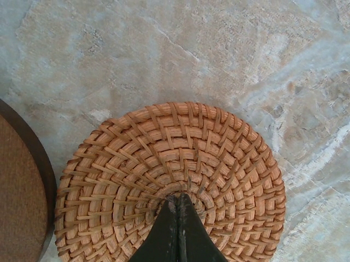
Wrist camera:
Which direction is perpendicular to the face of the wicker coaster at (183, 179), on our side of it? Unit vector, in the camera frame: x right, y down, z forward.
[0.18, 0.12, -0.98]

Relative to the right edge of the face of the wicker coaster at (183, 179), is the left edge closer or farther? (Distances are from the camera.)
closer

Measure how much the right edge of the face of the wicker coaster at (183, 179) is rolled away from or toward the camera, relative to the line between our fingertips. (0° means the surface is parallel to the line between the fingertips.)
away from the camera by 11 deg

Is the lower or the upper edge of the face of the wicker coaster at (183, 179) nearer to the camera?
the upper edge

